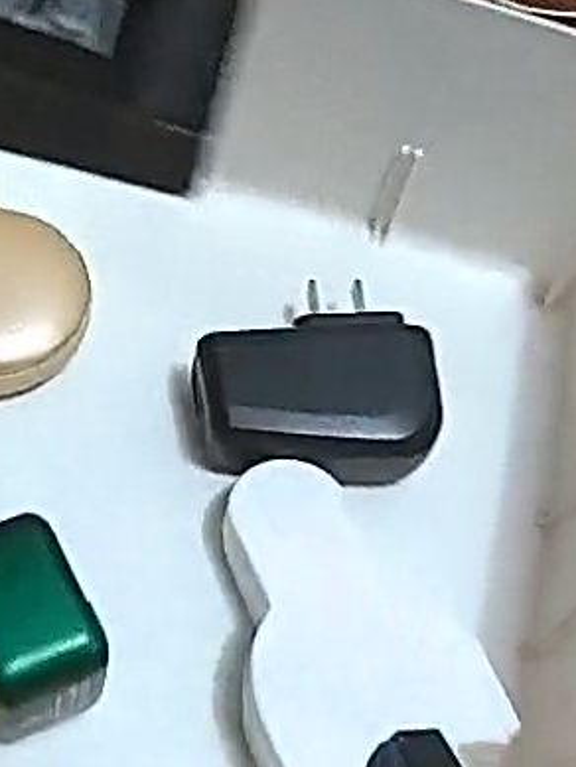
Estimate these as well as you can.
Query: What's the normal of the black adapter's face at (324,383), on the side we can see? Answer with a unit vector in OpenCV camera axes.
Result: x=0.17, y=-0.43, z=-0.89
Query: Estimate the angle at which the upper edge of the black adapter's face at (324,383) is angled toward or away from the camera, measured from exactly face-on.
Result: 26 degrees away
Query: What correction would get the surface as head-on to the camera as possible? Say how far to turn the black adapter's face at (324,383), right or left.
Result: Turn it 13 degrees left
